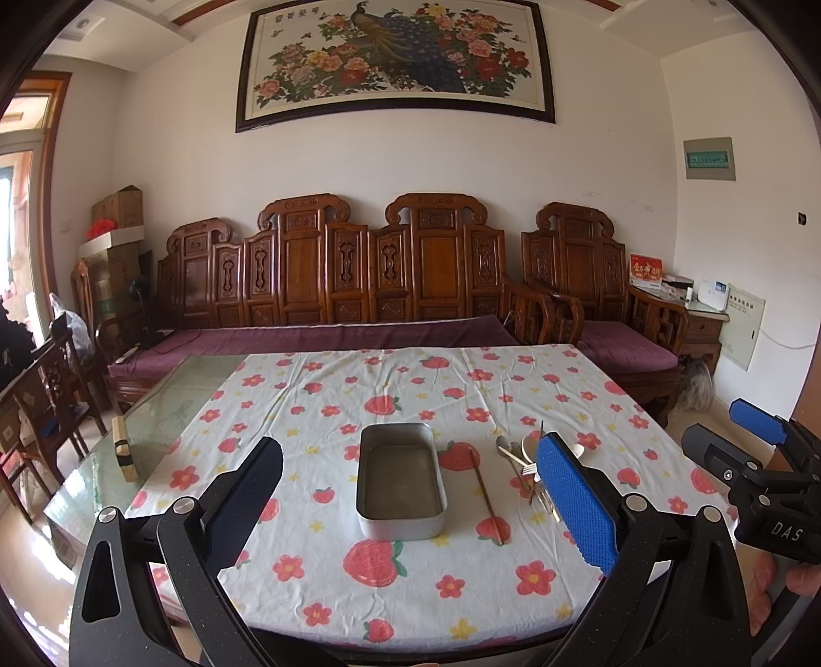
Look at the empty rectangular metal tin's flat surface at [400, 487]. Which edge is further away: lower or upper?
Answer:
upper
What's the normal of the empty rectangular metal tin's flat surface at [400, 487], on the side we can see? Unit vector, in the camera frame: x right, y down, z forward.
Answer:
x=-0.01, y=-0.93, z=-0.36
